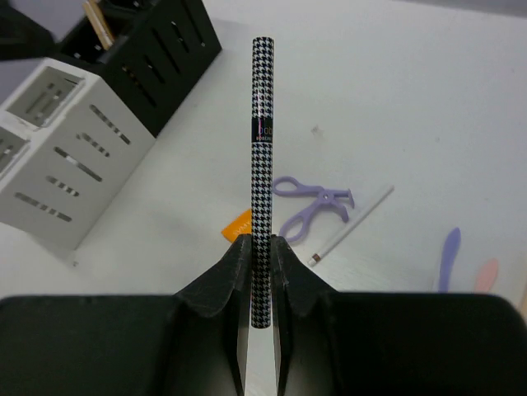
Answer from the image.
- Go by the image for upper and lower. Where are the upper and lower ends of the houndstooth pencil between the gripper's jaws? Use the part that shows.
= 263,37 and 259,327
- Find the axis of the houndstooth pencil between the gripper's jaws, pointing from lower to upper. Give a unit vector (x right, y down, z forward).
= (0.02, -1.00, -0.05)
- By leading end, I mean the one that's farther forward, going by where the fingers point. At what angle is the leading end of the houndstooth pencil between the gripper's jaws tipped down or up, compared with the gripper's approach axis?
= Up by 44°.
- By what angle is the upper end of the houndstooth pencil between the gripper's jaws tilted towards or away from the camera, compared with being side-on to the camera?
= Towards the camera by 1°.
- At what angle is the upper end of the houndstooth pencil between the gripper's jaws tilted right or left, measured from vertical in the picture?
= Right by 1°.
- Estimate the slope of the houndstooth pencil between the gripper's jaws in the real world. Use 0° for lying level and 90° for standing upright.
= 28°.
